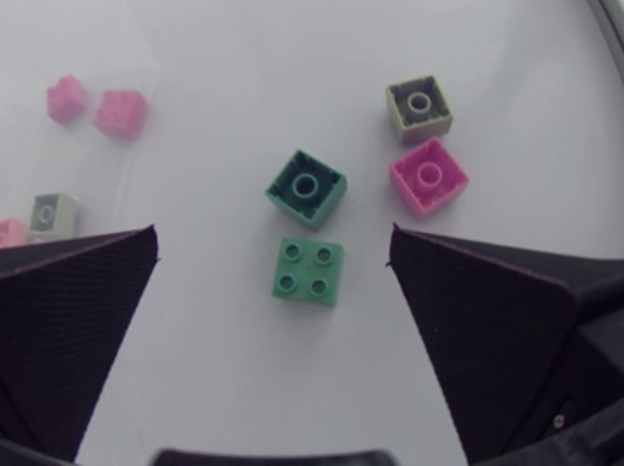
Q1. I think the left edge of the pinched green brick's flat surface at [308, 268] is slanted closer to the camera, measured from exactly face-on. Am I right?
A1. Nope

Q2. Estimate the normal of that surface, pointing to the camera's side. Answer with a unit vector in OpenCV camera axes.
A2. (-0.14, -0.20, -0.97)

